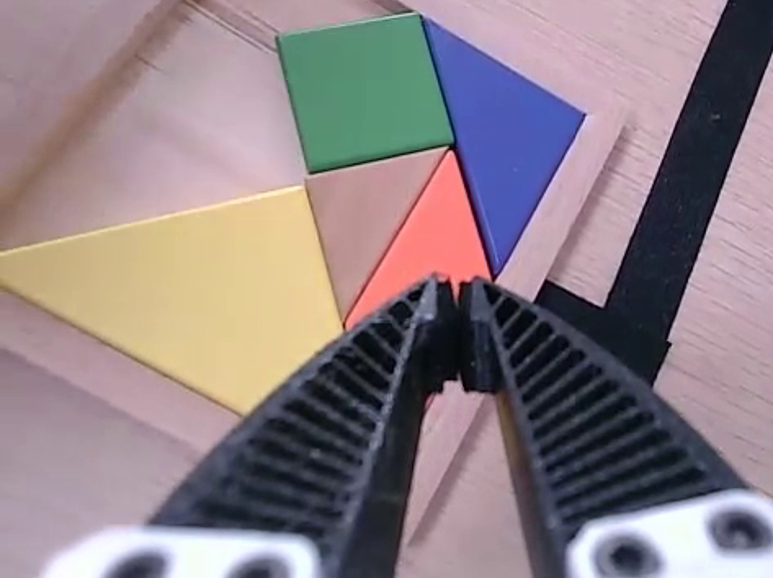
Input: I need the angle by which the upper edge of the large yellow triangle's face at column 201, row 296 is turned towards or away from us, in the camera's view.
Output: away from us by 6 degrees
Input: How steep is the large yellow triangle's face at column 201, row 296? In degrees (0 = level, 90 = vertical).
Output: 2 degrees
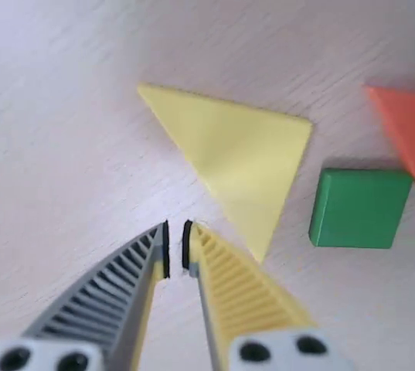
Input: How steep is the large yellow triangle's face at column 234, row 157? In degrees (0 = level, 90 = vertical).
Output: 1 degree
